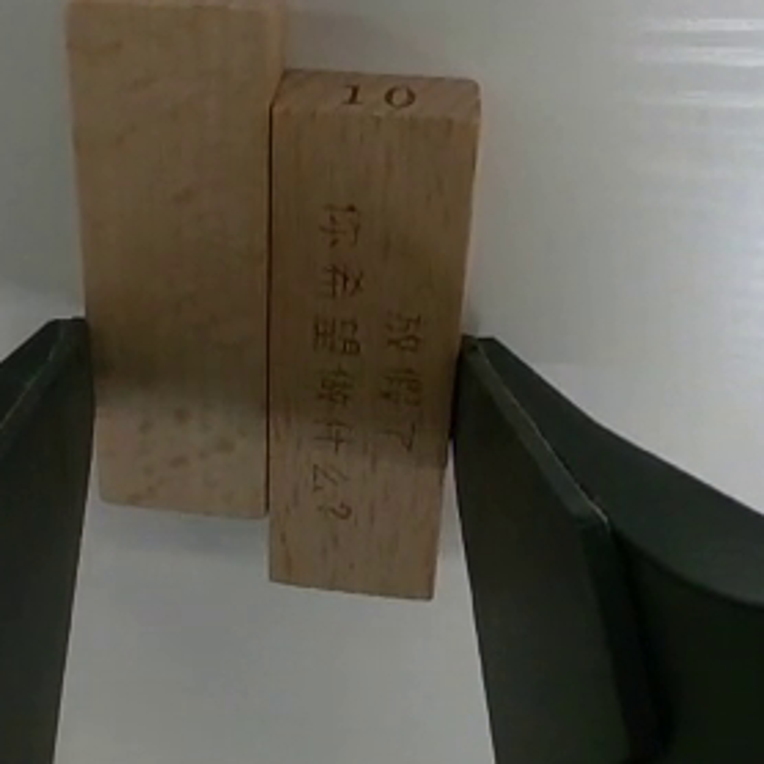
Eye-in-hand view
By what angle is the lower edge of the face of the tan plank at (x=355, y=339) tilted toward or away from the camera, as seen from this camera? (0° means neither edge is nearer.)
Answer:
32° away
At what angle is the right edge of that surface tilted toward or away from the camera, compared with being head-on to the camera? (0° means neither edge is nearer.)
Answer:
5° toward
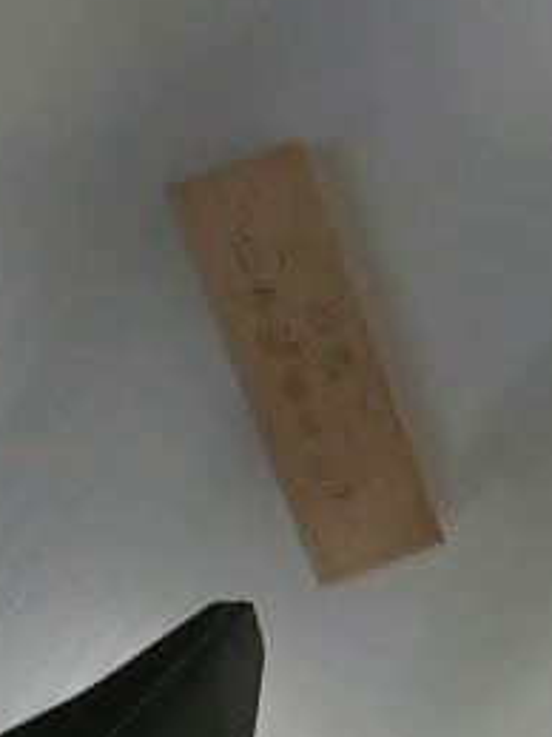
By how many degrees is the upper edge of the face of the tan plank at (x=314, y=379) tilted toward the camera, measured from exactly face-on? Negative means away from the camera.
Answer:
5
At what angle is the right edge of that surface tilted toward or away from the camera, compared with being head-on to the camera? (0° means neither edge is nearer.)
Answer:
3° toward
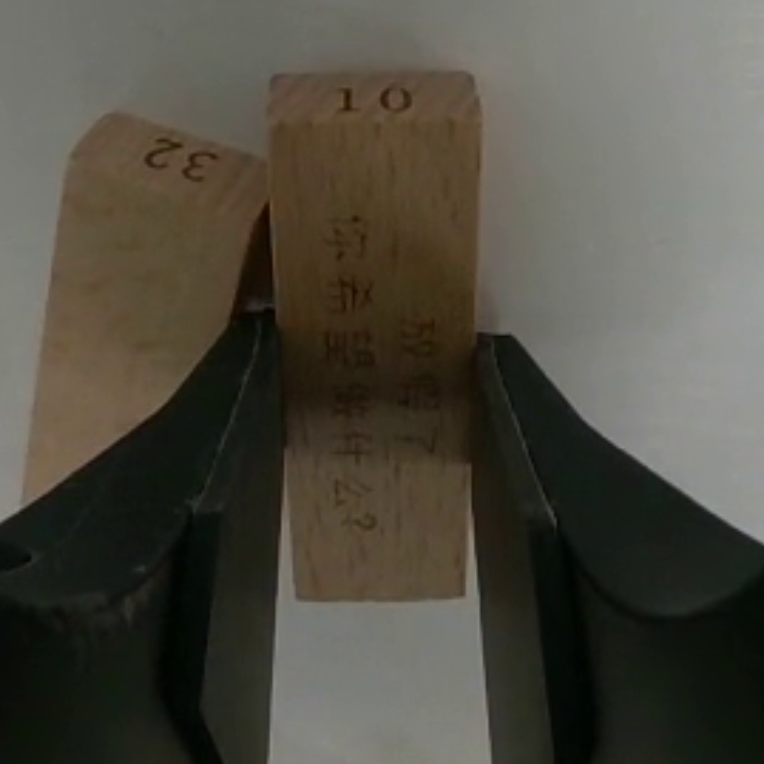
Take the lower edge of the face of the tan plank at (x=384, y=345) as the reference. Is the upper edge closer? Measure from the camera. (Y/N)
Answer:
Y
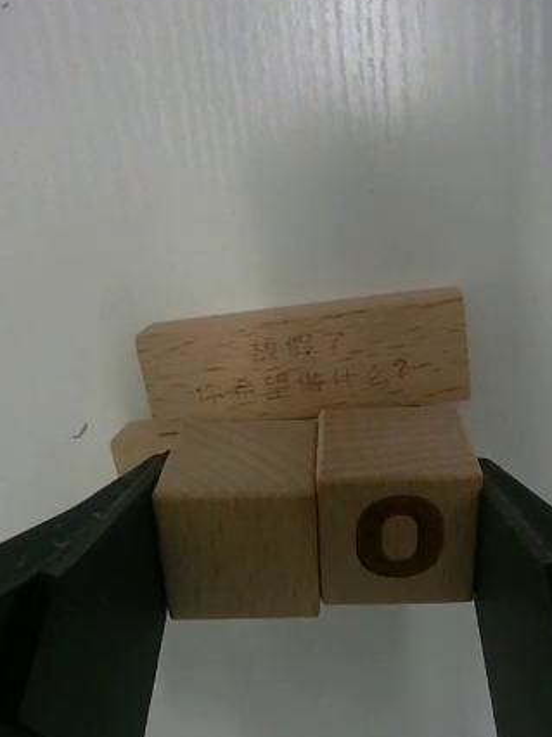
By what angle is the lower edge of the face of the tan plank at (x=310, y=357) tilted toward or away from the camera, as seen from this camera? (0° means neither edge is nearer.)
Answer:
10° away
